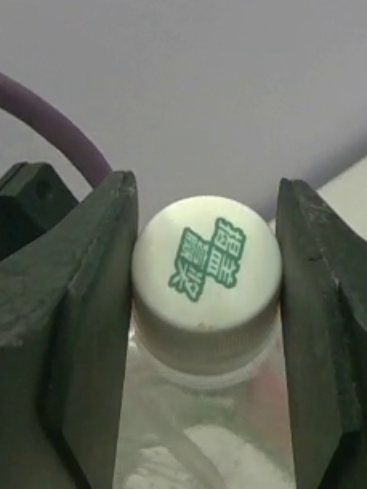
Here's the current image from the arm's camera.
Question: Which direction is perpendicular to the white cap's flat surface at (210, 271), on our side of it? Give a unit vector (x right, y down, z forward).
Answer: x=-0.01, y=-0.36, z=-0.93

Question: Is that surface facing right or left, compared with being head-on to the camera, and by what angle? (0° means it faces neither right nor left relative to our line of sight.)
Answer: 2 deg right.

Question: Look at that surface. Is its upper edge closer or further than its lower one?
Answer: Further.

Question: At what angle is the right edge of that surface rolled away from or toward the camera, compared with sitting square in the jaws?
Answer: 2 deg away from the camera.

